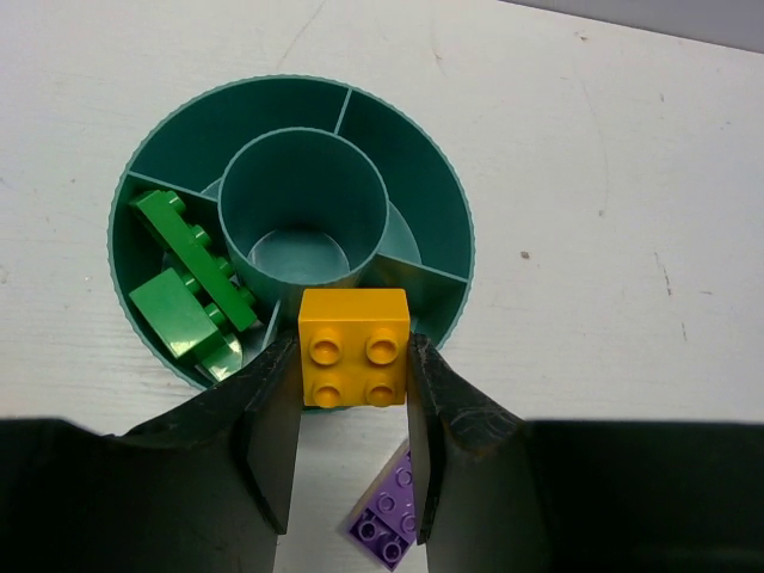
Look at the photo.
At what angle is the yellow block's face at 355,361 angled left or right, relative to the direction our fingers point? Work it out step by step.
Normal (right, down, forward): (0.04, 0.36, -0.93)
Fingers: (0.00, -0.77, 0.64)
Result: 2° right

